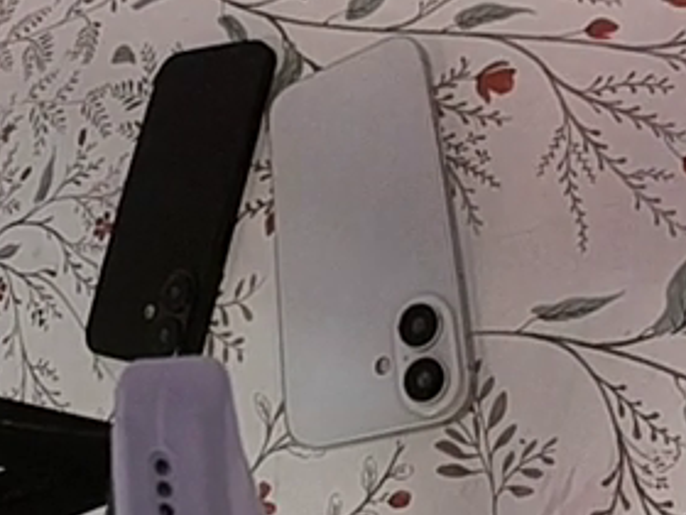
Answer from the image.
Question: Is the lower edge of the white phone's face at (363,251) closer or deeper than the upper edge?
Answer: closer

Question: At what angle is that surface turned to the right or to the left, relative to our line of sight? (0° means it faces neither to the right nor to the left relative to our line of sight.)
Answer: 36° left

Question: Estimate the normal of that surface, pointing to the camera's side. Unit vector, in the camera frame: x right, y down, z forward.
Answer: [-0.57, -0.30, -0.76]

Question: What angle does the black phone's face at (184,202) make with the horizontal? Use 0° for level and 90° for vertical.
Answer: 0°

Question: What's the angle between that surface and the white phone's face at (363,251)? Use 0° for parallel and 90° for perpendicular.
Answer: 1°

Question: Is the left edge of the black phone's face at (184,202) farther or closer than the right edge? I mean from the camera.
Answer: farther

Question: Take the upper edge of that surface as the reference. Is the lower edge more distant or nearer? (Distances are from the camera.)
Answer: nearer

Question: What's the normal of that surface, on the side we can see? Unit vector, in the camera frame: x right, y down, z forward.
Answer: [-0.55, -0.30, -0.78]

